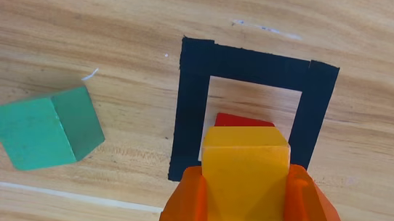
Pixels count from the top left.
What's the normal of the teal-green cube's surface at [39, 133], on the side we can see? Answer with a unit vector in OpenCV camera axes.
x=-0.12, y=0.24, z=-0.96

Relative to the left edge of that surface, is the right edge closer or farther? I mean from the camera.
closer

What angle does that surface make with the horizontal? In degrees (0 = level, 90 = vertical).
0°

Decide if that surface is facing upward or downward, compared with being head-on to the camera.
down

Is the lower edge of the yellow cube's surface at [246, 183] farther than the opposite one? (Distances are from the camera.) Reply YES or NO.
YES

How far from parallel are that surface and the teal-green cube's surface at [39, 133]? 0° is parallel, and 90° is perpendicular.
3°

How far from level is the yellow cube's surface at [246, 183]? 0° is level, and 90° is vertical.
3°

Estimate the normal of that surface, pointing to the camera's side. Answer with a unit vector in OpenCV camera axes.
x=-0.12, y=0.19, z=-0.98

